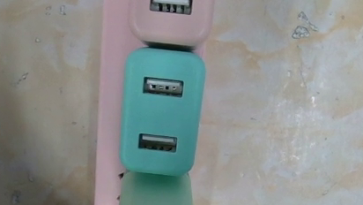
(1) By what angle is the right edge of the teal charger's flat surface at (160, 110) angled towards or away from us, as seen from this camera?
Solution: 4 deg towards us
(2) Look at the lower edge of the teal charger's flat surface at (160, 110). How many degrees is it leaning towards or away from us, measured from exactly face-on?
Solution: 8 deg away from us
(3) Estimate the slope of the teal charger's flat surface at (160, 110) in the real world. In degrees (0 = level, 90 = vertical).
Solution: 1 deg
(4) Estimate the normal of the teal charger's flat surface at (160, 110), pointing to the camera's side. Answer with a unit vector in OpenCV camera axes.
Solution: (-0.01, 0.11, -0.99)
